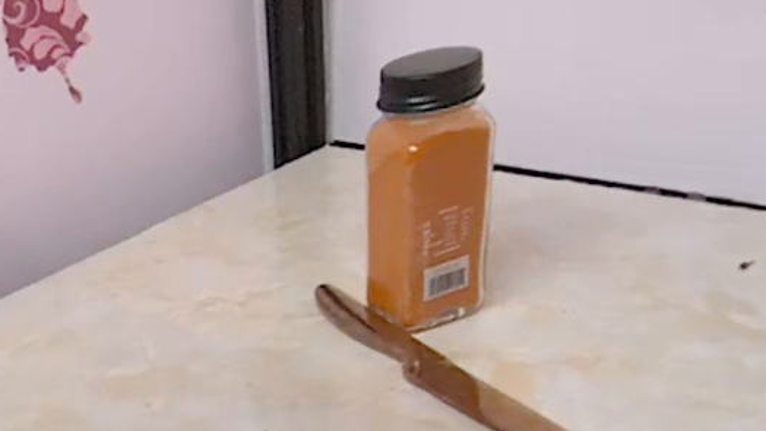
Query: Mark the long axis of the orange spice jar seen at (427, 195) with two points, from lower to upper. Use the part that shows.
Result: (422, 328) and (432, 49)
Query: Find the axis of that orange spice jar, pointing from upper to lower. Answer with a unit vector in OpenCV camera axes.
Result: x=0.05, y=0.96, z=0.27
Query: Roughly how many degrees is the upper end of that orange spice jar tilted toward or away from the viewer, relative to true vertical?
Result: Away by 4°.
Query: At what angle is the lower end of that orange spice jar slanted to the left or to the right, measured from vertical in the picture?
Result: Left by 2°.
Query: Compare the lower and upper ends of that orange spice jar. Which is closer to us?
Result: Upper.
